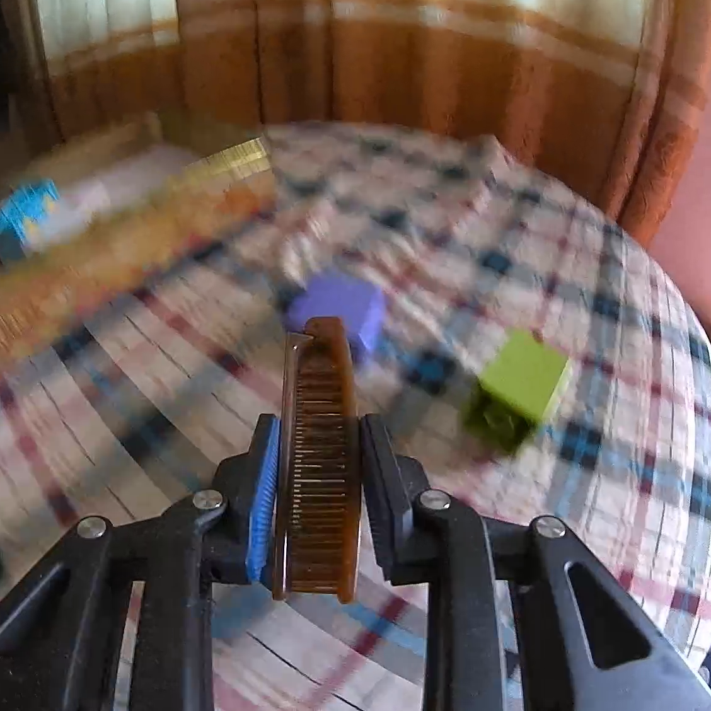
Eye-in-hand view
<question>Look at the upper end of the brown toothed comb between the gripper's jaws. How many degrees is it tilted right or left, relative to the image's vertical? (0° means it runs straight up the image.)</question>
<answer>2° left</answer>
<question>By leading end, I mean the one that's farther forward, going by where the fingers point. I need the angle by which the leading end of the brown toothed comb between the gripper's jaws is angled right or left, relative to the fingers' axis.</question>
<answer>2° left</answer>
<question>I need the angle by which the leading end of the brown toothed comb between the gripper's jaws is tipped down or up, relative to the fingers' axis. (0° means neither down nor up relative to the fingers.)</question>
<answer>32° up</answer>
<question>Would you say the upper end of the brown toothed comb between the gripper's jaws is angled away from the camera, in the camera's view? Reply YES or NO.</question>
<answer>YES</answer>
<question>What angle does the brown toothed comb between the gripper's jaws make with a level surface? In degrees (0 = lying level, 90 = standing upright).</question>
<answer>2°</answer>
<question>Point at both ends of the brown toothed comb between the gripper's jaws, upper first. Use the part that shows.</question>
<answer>(314, 317) and (325, 603)</answer>
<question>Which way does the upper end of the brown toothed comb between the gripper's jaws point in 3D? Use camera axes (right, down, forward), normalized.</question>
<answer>[-0.10, -0.78, 0.61]</answer>
